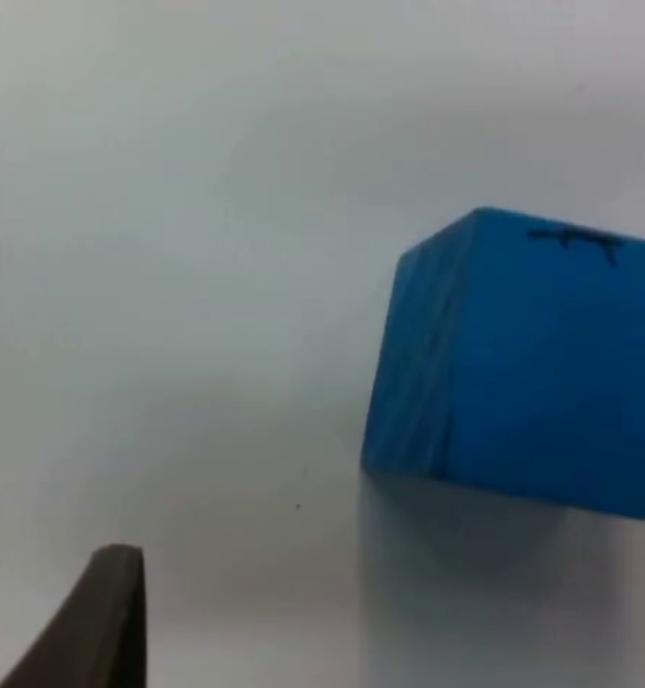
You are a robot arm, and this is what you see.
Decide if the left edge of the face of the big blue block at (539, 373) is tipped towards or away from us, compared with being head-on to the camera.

towards

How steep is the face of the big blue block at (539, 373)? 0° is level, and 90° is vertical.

2 degrees

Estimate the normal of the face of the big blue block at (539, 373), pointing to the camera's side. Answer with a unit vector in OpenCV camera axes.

(0.19, -0.10, -0.98)

